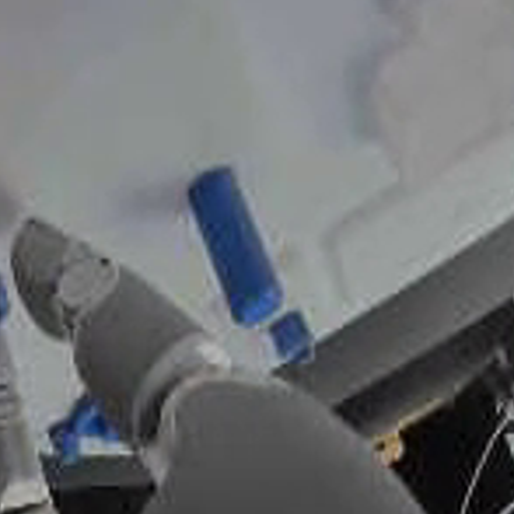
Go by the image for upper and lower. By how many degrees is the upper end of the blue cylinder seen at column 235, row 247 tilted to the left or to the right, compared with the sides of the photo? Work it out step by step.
Ends: upper column 204, row 174; lower column 265, row 320
Result: To the left by 22°.
